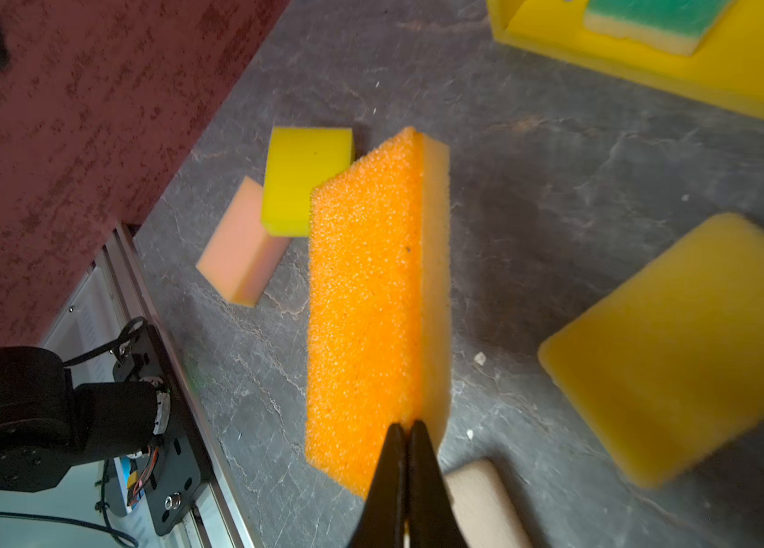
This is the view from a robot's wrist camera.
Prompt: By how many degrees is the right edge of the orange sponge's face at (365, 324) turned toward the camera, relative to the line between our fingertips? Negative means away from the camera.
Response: 47

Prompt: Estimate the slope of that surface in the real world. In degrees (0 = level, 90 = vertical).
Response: 22°

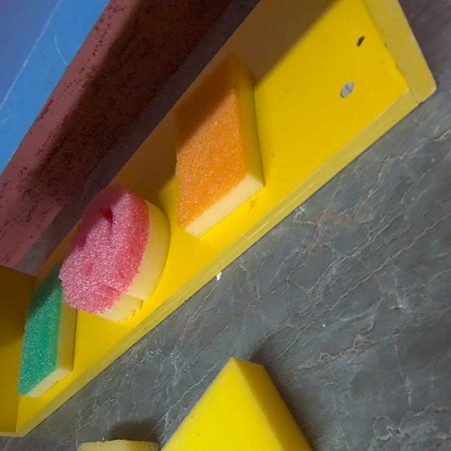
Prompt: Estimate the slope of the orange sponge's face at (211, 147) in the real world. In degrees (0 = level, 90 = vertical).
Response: 1°

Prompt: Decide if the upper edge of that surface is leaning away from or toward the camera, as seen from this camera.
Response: away

